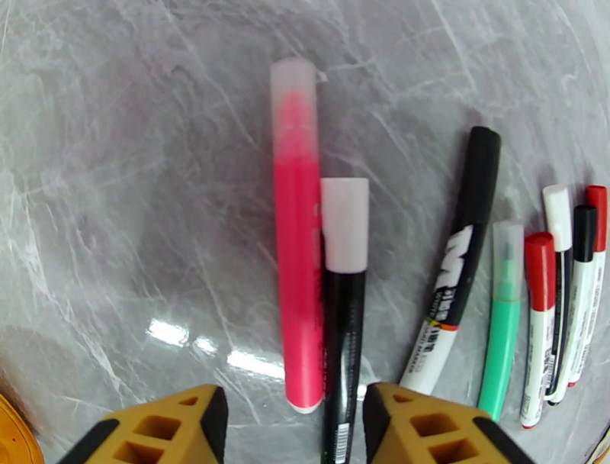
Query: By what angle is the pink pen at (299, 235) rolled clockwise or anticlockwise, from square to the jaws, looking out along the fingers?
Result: anticlockwise by 2°
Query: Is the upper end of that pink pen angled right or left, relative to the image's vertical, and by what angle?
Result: left by 2°
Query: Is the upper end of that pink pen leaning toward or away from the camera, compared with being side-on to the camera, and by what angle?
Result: toward the camera by 9°
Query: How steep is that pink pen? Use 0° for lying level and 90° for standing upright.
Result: 4°
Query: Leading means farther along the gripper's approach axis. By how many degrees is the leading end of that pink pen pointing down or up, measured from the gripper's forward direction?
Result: up by 70°
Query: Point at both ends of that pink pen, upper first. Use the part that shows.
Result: (292, 58) and (305, 412)
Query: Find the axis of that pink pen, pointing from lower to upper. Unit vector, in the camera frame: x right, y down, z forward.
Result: x=-0.03, y=-0.99, z=-0.11
